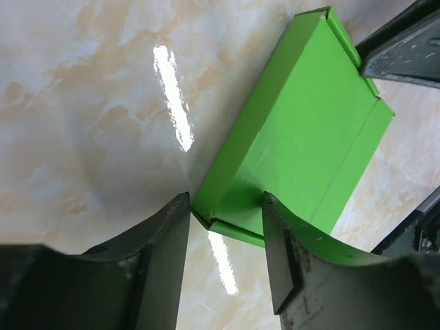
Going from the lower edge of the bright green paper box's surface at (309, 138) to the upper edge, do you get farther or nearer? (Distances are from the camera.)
Nearer
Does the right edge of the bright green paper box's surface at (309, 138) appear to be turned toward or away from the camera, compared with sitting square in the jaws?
Away from the camera
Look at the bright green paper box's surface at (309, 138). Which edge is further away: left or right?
The right edge
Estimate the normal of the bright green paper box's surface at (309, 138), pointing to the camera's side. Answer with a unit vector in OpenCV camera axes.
(0.50, 0.27, -0.83)
